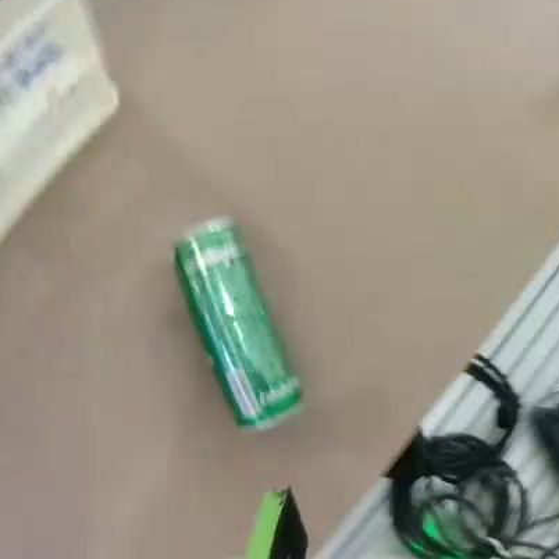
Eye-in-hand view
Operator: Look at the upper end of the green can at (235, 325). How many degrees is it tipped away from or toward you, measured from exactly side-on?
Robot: 4 degrees toward
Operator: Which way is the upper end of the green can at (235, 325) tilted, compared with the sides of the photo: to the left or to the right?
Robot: Left
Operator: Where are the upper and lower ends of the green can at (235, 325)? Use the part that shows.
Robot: (201, 223) and (275, 425)
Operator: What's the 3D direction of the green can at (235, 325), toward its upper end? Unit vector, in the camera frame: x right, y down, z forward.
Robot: [-0.33, -0.94, 0.00]
